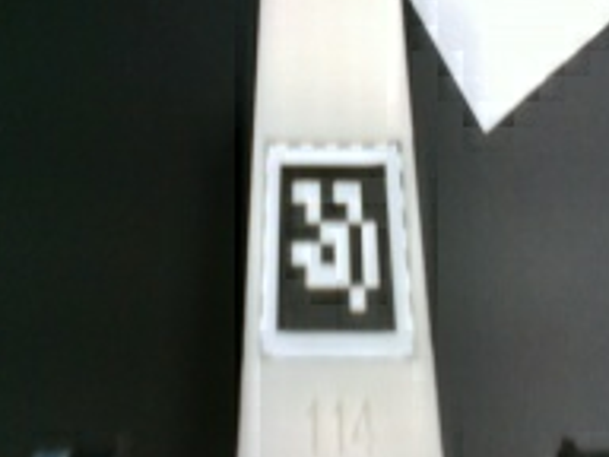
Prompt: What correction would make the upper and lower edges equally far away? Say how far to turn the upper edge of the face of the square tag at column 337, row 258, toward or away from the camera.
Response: turn it 33° toward the camera

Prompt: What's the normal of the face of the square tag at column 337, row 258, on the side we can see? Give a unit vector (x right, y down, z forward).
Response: (-0.02, -0.58, -0.82)

